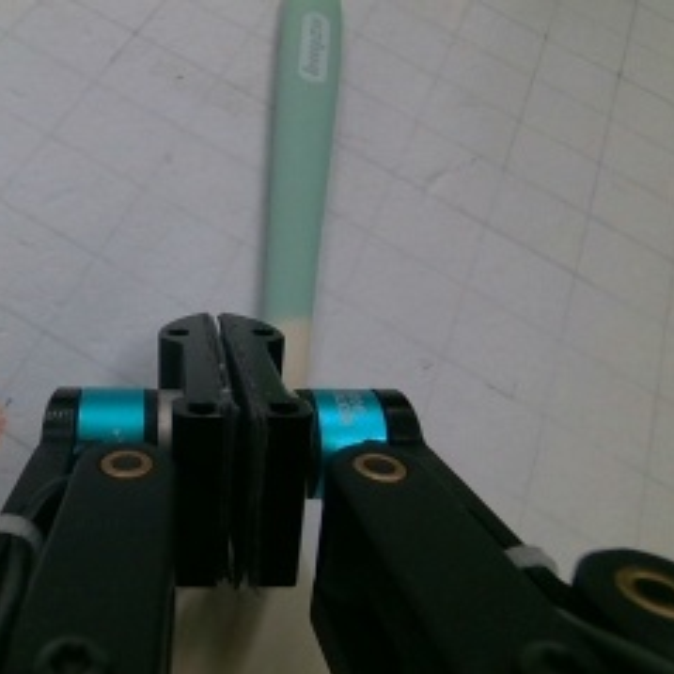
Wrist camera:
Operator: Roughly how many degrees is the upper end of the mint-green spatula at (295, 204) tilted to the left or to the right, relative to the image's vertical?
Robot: 5 deg right
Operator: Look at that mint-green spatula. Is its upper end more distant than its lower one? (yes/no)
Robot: yes
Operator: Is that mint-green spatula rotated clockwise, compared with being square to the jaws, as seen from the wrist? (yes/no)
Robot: yes
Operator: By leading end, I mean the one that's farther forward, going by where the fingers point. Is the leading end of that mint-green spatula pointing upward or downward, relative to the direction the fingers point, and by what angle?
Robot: 49 deg up
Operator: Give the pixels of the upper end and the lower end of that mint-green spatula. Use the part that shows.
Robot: (312, 0) and (278, 384)
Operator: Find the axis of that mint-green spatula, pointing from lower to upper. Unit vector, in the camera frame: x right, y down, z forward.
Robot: (0.05, -0.91, 0.42)
